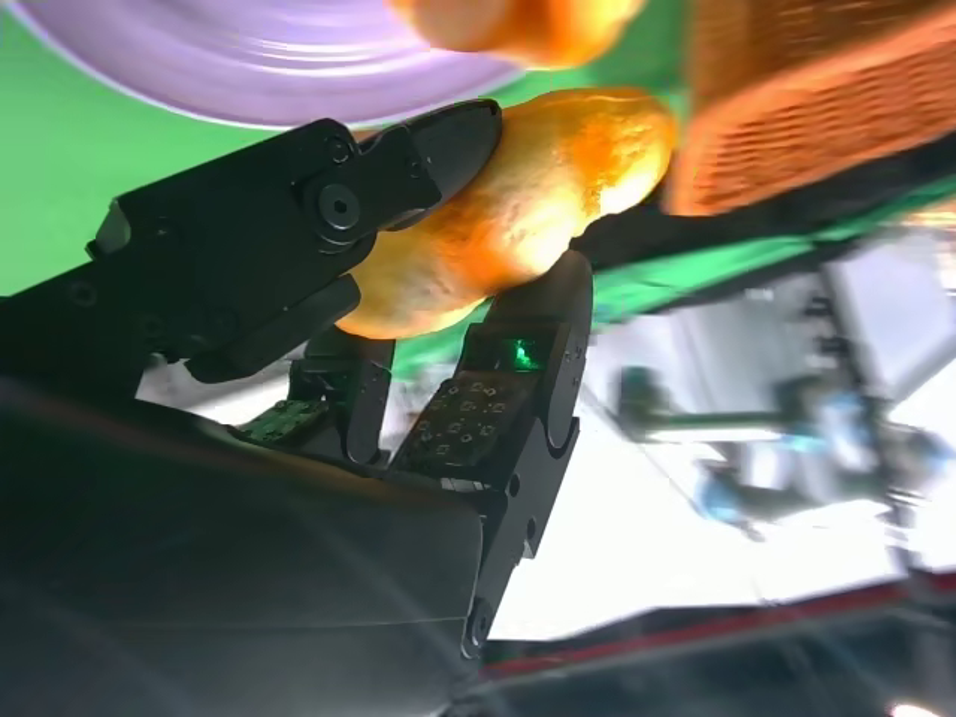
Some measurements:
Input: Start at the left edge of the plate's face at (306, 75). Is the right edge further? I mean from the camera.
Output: Yep.
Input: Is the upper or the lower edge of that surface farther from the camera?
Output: Lower.
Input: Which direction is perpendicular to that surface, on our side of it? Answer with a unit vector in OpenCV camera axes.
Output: (0.32, 0.95, -0.06)
